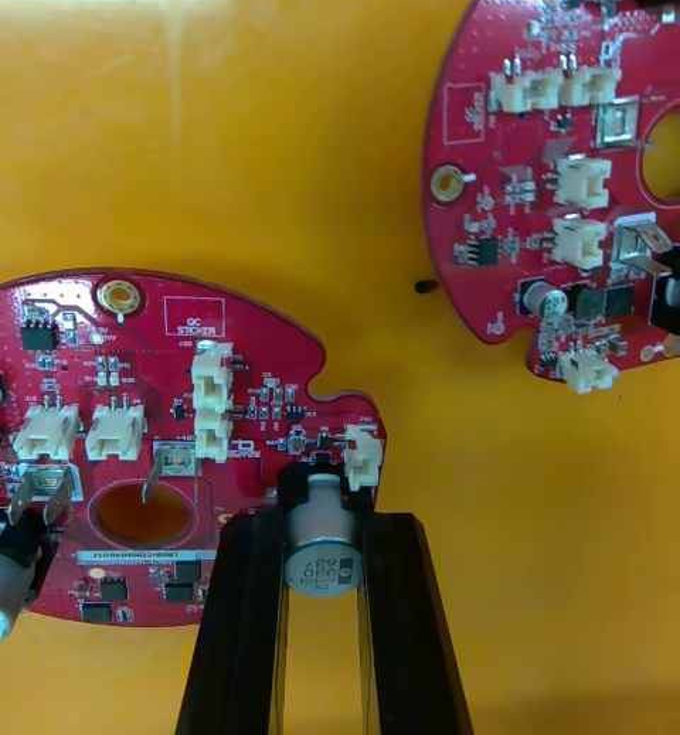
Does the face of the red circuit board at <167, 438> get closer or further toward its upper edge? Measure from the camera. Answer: Closer
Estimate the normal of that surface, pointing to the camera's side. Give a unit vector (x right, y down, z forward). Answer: x=0.11, y=0.50, z=-0.86
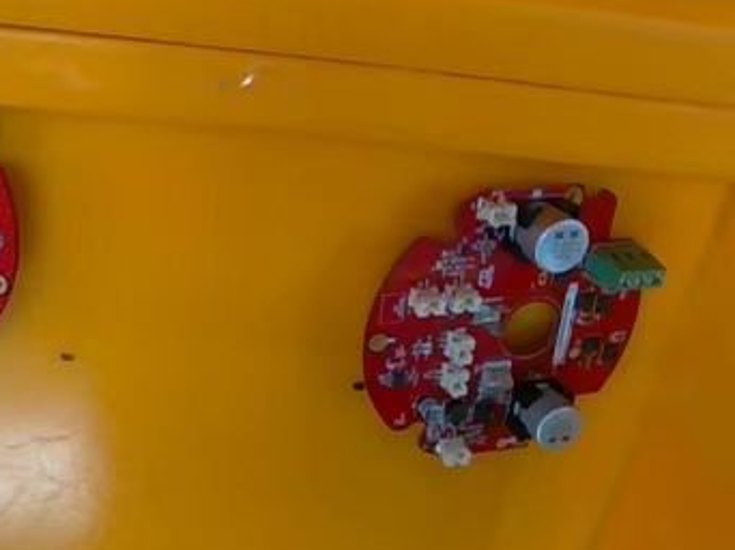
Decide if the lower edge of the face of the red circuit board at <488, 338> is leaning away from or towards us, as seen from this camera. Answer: Away
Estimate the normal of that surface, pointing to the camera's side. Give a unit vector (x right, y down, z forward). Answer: x=0.38, y=0.40, z=-0.83
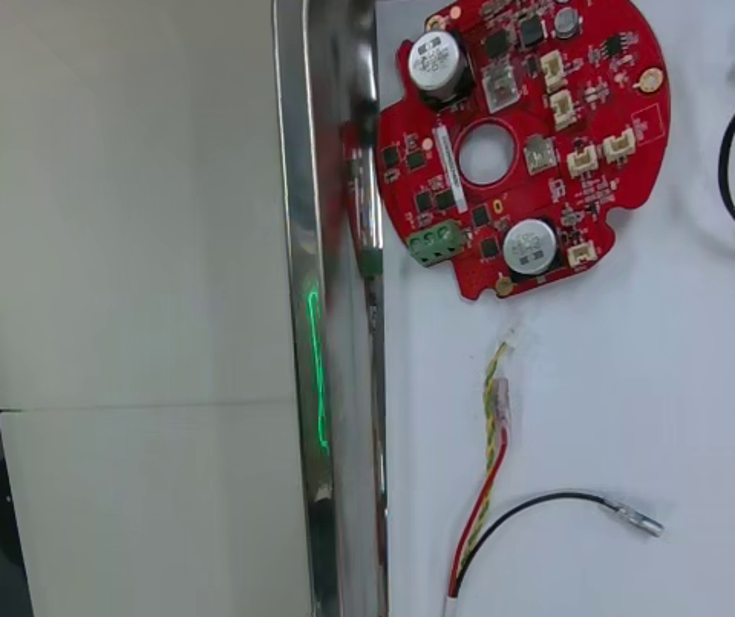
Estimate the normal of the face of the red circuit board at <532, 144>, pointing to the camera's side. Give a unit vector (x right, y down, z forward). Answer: x=-0.35, y=0.03, z=-0.94
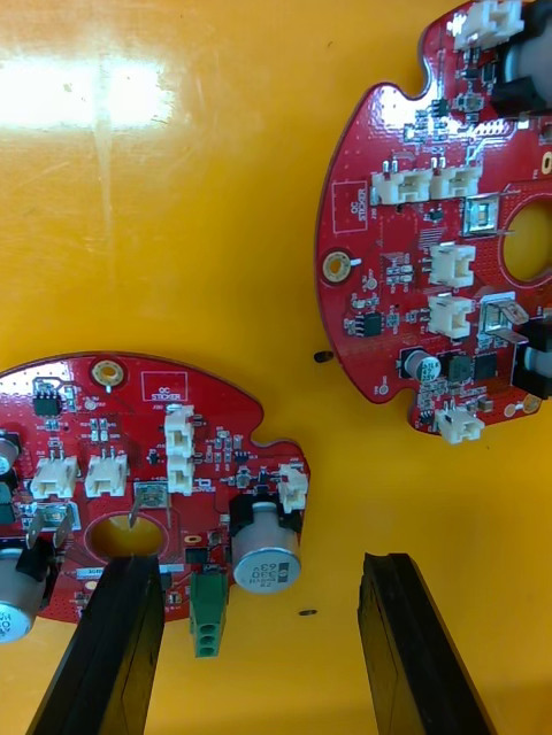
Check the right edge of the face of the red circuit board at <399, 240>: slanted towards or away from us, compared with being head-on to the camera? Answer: Away
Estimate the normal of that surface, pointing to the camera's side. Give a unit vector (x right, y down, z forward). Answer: x=0.29, y=0.33, z=-0.90
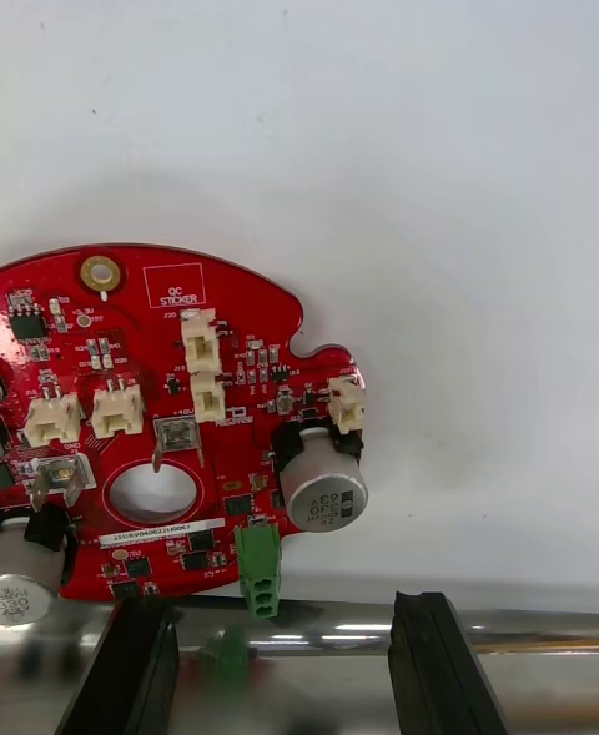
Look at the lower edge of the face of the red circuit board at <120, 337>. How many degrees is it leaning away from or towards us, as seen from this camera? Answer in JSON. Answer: {"direction": "away", "degrees": 28}
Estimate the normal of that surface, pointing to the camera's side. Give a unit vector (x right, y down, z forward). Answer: x=0.20, y=0.52, z=-0.83
